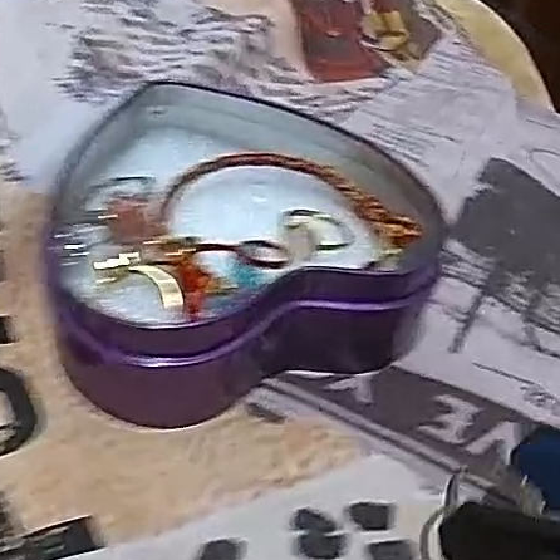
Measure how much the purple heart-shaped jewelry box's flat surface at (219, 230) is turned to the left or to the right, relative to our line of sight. Right by 9 deg.
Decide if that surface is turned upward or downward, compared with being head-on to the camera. Up.
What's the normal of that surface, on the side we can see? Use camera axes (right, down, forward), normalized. (0.16, -0.73, -0.66)
